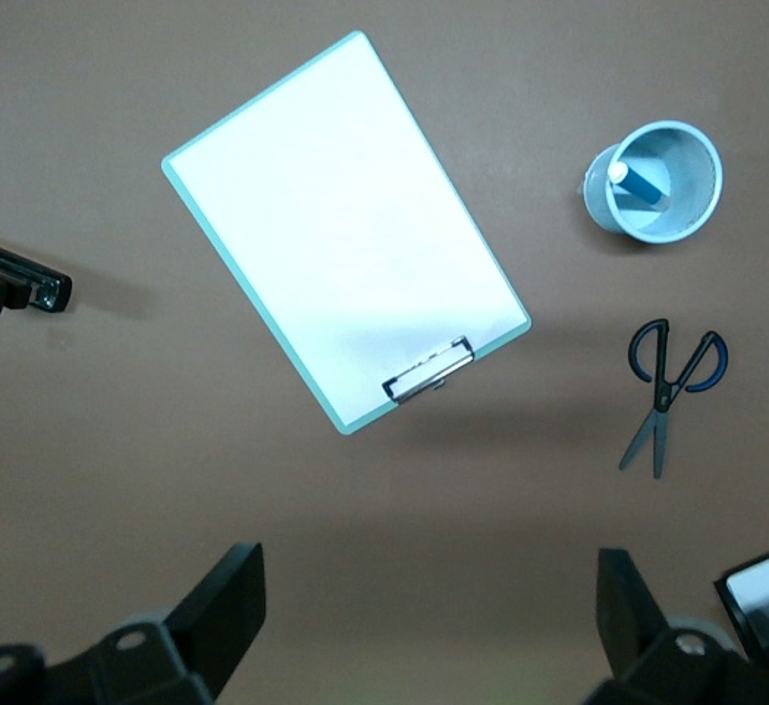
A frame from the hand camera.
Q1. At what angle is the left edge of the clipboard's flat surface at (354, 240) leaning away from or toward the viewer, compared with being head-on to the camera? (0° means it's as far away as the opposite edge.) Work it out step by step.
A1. Normal (right, down, forward): (-0.15, 0.20, -0.97)
Result: 12 degrees away from the viewer

